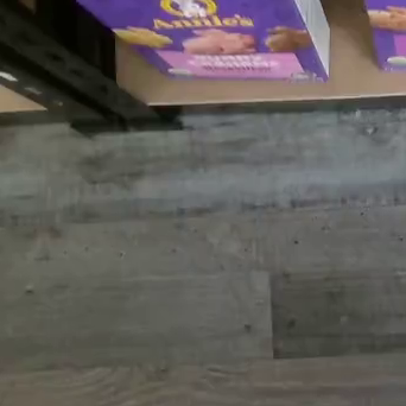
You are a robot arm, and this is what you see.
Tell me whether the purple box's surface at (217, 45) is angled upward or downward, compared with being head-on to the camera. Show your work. Normal (right, down, forward): (-0.02, 0.99, -0.11)
Result: Downward.
